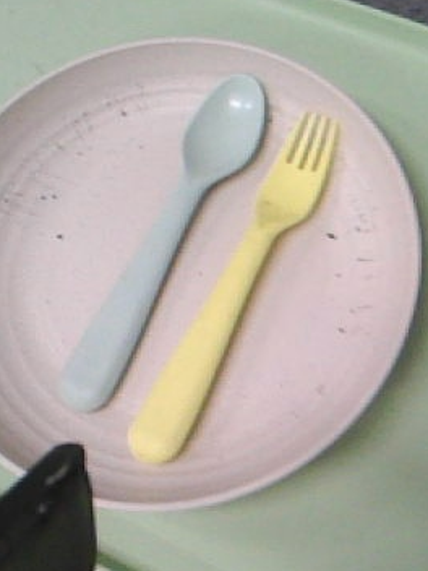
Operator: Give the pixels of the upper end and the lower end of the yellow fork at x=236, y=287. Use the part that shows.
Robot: x=329, y=118 and x=141, y=460
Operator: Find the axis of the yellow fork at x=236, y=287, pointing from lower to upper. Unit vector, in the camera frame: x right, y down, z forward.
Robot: x=0.47, y=-0.84, z=0.29
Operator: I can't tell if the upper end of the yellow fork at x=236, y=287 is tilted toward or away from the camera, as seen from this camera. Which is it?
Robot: Away.
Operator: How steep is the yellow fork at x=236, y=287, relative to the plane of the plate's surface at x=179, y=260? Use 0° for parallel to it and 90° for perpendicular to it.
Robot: 3 deg.
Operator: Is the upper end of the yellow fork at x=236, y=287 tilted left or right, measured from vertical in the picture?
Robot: Right.
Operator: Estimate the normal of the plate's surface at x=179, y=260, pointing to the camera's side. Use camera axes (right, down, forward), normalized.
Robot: x=-0.15, y=-0.35, z=-0.92
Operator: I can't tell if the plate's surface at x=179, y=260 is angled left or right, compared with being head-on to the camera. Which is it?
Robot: Left.
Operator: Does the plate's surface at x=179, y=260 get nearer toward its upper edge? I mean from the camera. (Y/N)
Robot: N
